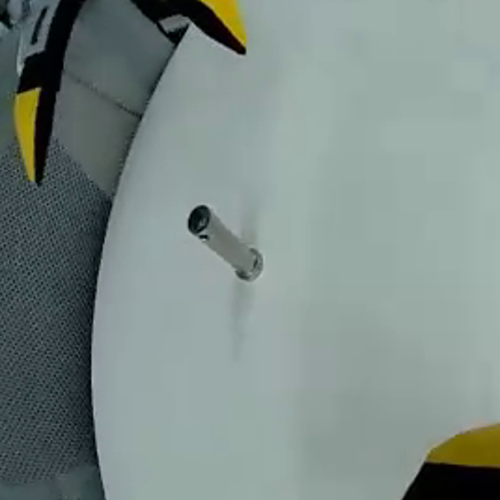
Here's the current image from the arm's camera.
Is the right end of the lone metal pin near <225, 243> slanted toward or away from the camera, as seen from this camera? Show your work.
Ends: right <260, 274>; left <192, 211>
Axis, left to right (right, down, forward): [0.37, 0.33, 0.87]
Result: away from the camera
